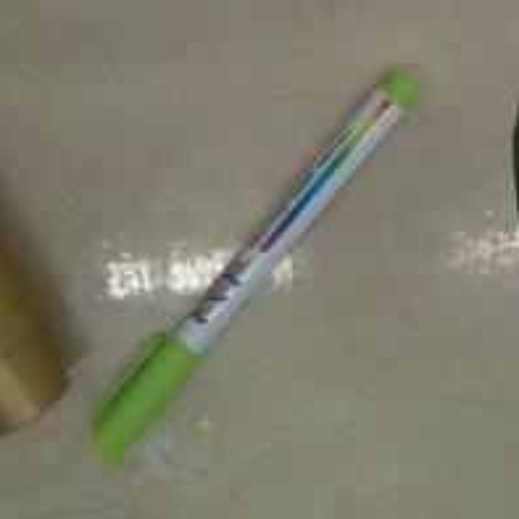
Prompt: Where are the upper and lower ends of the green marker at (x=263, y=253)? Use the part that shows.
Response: (x=412, y=74) and (x=97, y=451)

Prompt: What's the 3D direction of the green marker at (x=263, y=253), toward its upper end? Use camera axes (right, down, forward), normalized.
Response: x=0.62, y=-0.72, z=-0.31

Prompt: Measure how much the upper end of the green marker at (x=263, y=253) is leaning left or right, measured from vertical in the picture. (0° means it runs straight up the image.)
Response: right by 40 degrees

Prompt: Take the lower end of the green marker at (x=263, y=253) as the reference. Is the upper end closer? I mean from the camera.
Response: yes

